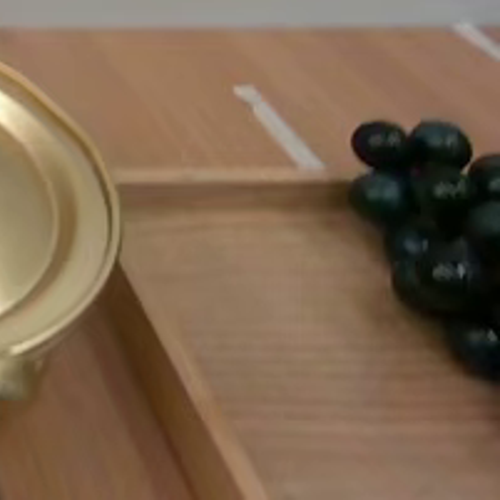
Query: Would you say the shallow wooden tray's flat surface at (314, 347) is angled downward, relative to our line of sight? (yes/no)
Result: no
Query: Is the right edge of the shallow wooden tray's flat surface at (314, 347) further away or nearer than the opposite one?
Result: further away
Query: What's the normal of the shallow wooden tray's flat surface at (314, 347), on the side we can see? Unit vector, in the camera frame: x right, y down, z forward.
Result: (0.28, -0.73, -0.62)
